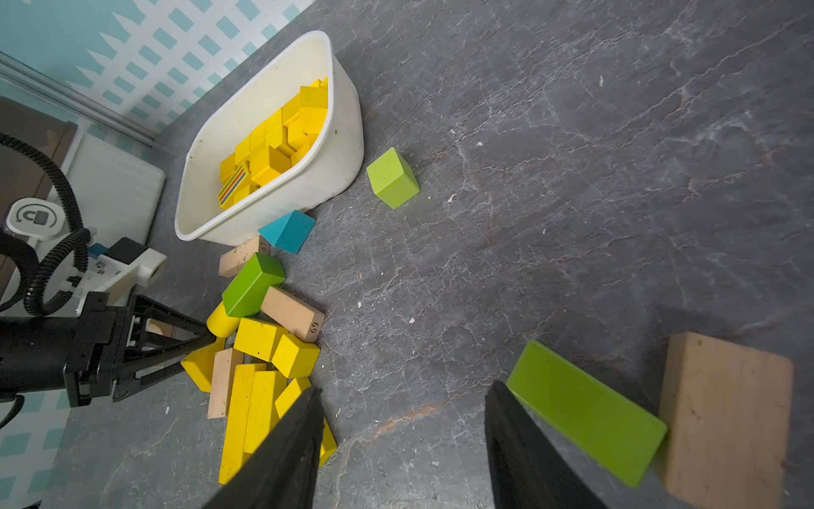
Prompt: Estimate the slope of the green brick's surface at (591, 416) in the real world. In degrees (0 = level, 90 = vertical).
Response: 2°

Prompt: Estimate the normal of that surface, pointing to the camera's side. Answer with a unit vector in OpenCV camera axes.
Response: (-0.46, -0.27, -0.85)

